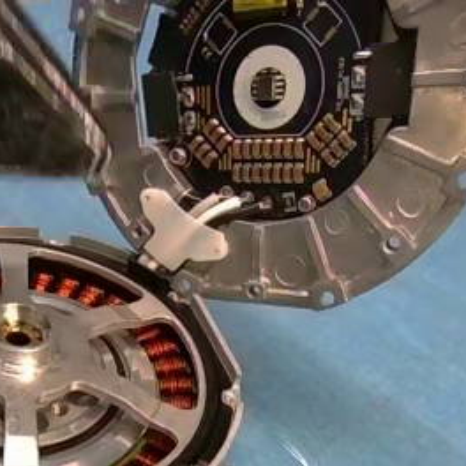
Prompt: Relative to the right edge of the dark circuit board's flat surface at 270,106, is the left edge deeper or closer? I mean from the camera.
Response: deeper

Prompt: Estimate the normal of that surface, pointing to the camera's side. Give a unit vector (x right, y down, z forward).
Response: x=-0.34, y=0.17, z=-0.93

